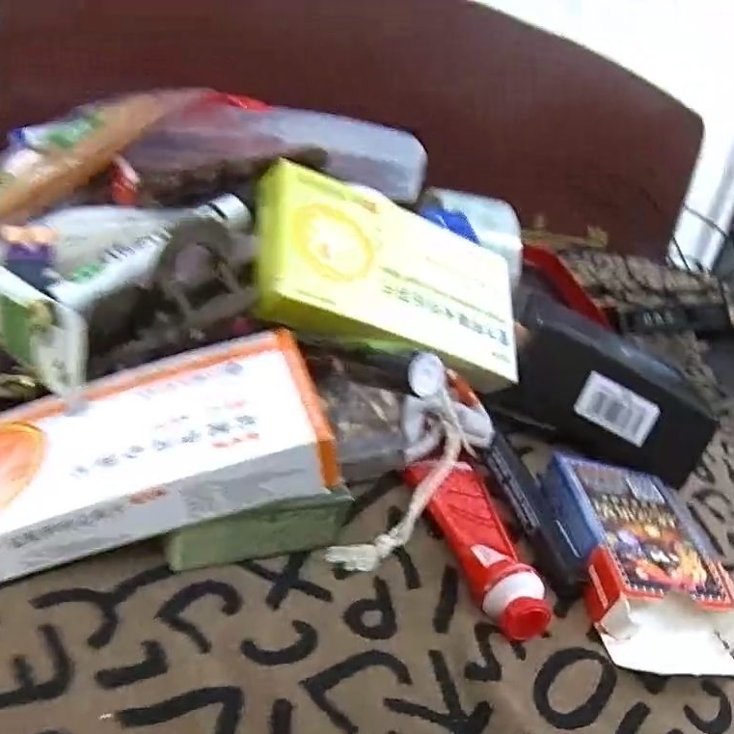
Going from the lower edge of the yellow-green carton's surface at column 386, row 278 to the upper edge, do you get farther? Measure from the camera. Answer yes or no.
yes
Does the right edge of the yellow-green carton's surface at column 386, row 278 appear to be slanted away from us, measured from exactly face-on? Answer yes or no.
yes
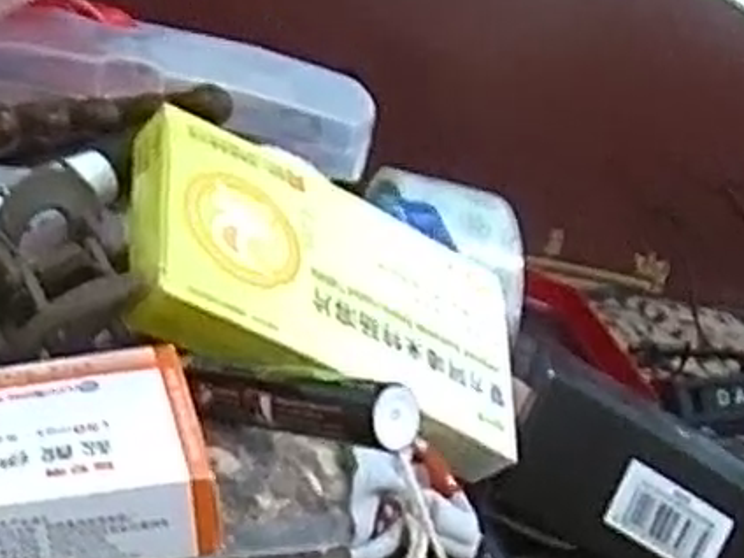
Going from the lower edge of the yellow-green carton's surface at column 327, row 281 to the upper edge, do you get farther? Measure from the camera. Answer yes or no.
yes
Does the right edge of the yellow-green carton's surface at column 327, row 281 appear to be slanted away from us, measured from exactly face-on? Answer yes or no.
yes
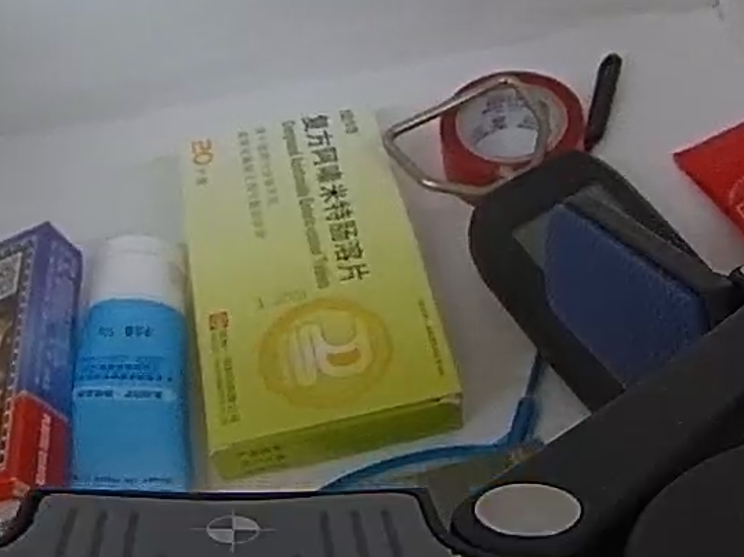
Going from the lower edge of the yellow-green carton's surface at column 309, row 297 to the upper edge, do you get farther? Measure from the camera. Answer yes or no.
yes
